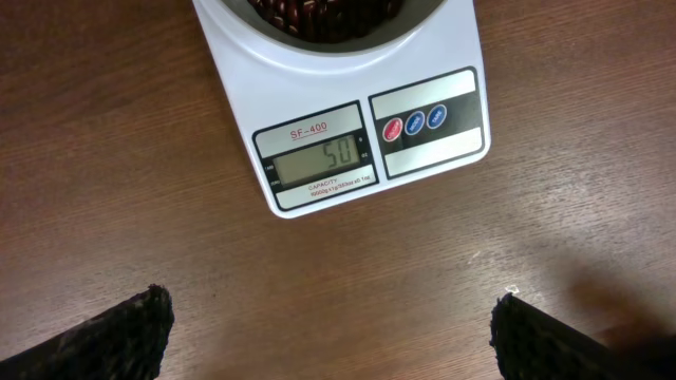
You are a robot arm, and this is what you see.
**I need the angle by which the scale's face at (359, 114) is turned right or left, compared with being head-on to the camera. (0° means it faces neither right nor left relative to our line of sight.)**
10 degrees right

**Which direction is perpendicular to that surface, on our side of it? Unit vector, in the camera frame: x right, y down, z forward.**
[0.11, 0.33, -0.94]

